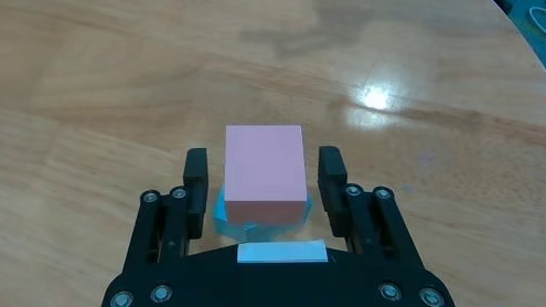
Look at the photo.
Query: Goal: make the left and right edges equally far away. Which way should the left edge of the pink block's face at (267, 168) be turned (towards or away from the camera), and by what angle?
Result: turn it away from the camera by 1°
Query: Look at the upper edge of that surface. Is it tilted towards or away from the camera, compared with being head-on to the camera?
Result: away
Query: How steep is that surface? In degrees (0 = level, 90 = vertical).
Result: 1°
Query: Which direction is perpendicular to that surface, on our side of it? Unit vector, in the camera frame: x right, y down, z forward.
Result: [0.03, -0.41, -0.91]
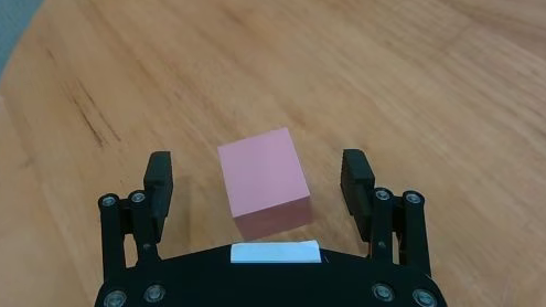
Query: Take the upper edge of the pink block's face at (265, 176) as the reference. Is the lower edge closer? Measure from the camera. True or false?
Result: true
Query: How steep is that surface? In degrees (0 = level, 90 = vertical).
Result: 1°
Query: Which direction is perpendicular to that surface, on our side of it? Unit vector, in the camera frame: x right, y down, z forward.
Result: [-0.09, -0.42, -0.91]
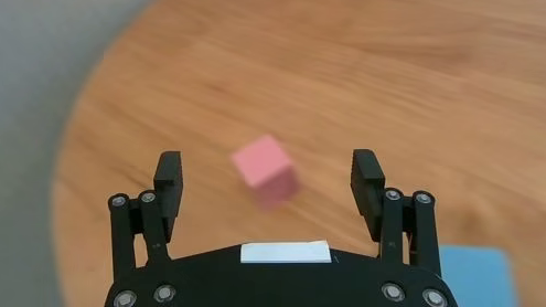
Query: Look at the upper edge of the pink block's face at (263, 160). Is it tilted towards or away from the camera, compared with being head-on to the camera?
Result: away
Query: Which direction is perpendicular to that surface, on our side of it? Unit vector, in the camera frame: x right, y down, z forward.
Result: [-0.20, -0.57, -0.80]
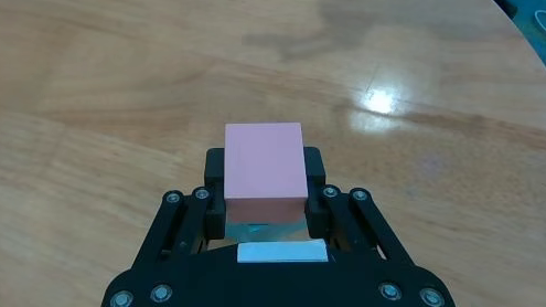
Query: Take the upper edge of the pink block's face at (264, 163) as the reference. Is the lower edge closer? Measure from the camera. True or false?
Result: true
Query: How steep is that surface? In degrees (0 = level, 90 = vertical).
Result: 14°
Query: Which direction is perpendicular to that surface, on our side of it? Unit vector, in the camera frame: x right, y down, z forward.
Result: [0.01, -0.60, -0.80]
